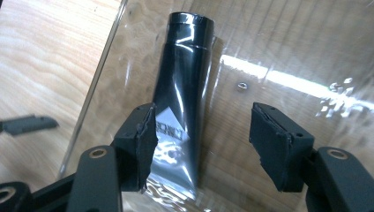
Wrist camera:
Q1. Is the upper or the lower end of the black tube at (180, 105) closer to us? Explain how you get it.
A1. Ends: lower (173, 197); upper (188, 13)
Axis, upper to lower (right, down, forward): [-0.09, 0.99, 0.15]
Result: Upper

